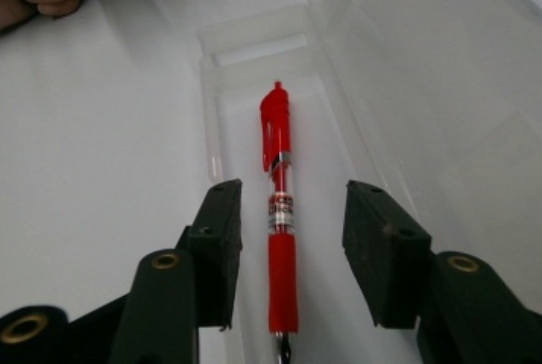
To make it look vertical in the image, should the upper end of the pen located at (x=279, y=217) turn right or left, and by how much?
turn it 2° right
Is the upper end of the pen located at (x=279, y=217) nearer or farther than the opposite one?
farther
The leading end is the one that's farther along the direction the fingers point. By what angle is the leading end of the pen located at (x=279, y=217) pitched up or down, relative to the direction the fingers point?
42° up
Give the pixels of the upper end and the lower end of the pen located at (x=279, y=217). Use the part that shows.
(x=273, y=82) and (x=285, y=363)
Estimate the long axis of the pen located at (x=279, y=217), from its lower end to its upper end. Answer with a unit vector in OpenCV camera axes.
(-0.03, -0.86, 0.50)
